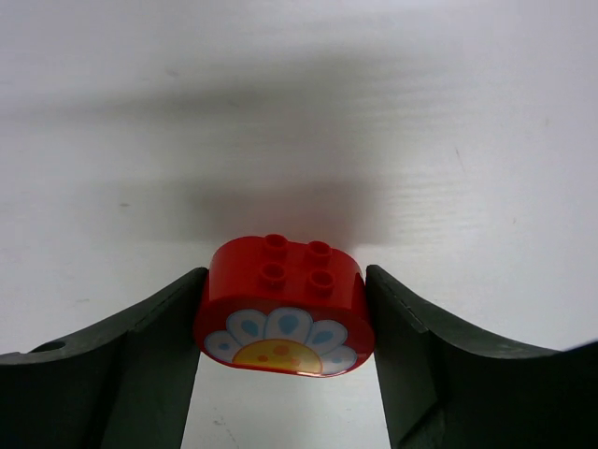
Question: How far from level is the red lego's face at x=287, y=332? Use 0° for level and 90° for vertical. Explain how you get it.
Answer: Normal (right, down, forward): (0.01, 0.57, -0.82)
Up: (-0.05, 0.44, -0.90)
Result: 9°

